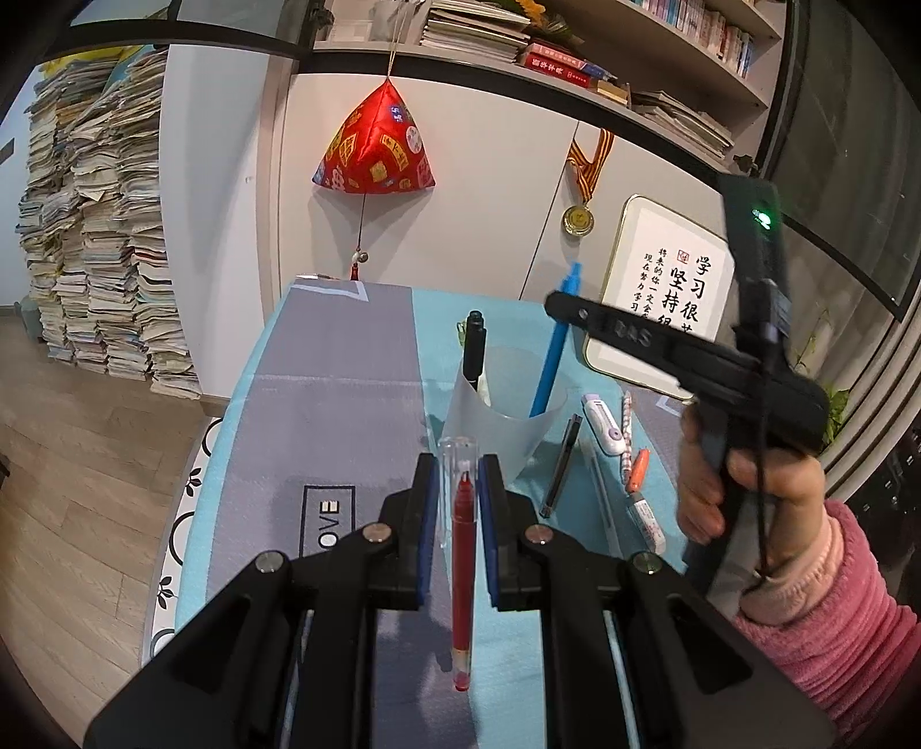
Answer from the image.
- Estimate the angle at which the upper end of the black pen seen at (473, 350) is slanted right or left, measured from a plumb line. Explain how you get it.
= Ends: upper (476, 310); lower (471, 390)
Axis, lower to upper (right, down, forward): (0.02, -0.74, -0.67)
Up: (0.22, -0.73, -0.64)
Result: 11° left
